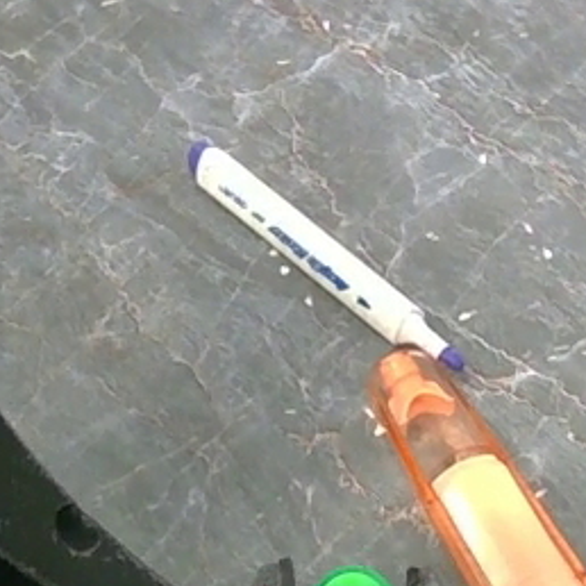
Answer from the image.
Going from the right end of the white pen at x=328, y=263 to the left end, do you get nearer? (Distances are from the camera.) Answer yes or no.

no

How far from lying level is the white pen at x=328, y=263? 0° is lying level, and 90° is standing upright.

0 degrees

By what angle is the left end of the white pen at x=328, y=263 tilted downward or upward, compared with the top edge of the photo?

upward by 39 degrees

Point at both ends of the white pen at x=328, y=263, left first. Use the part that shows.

x=188, y=150 and x=460, y=371

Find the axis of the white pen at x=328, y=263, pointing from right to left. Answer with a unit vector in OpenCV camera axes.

x=-0.67, y=-0.56, z=0.49

